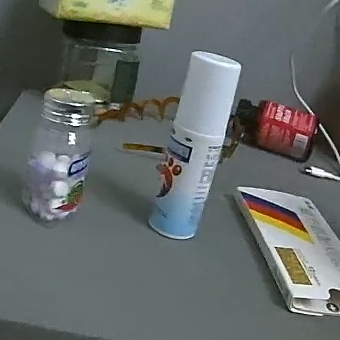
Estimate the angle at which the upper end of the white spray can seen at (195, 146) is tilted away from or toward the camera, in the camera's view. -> 16 deg toward the camera
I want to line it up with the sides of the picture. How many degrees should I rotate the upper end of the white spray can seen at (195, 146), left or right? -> Turn it 14 deg left
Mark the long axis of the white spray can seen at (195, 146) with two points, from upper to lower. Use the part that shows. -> (216, 54) and (171, 237)
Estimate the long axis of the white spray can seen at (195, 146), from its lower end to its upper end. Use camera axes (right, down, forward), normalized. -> (0.23, -0.92, -0.33)
